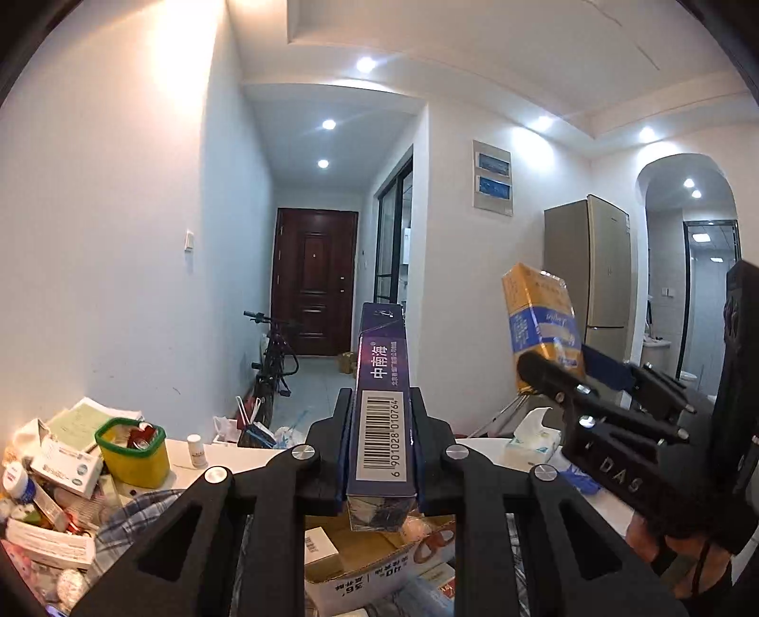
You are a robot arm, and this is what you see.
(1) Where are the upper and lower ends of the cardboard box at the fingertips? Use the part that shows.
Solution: [384, 303] and [380, 531]
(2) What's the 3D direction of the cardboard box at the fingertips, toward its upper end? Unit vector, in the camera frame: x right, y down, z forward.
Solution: [0.02, -0.56, 0.83]
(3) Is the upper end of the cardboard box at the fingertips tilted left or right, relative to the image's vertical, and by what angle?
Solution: 1° right
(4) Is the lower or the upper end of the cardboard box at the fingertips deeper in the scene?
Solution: the upper end
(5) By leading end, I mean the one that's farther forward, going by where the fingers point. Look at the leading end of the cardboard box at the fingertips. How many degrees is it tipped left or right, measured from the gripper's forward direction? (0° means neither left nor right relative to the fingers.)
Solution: 2° right
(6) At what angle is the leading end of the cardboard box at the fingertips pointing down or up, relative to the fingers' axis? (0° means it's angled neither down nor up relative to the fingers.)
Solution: 21° up
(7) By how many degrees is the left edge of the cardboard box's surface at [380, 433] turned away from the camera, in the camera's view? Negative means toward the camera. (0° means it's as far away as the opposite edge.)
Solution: -1
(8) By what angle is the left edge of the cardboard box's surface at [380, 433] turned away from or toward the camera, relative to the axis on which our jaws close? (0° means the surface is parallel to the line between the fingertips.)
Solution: 0°
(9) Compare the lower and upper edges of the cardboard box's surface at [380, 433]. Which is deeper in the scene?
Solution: the upper edge
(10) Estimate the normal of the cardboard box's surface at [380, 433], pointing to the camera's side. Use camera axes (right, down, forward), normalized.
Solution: [0.01, -0.84, -0.54]
